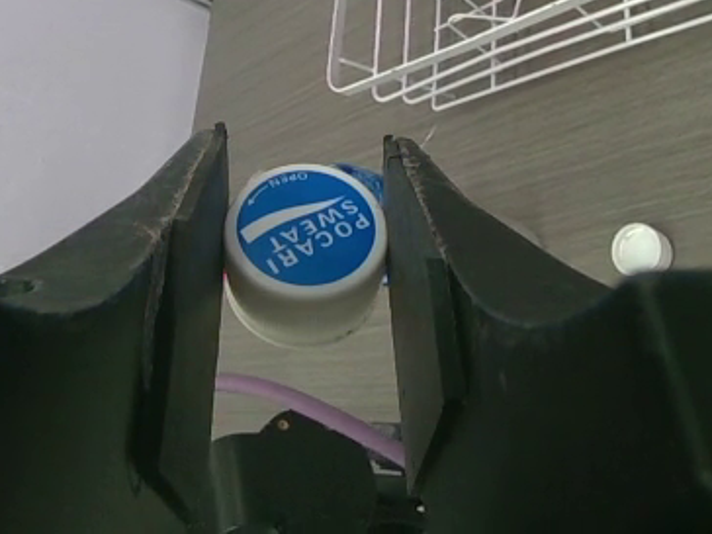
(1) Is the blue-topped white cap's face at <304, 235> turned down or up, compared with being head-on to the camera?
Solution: up
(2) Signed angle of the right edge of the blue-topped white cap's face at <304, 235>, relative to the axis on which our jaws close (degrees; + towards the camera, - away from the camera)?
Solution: -4
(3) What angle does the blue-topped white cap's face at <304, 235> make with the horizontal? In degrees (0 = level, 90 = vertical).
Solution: 58°
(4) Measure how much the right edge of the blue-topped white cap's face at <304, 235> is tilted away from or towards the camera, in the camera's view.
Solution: away by 4°
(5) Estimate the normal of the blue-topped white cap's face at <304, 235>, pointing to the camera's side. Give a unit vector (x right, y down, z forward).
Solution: [0.11, -0.53, -0.84]
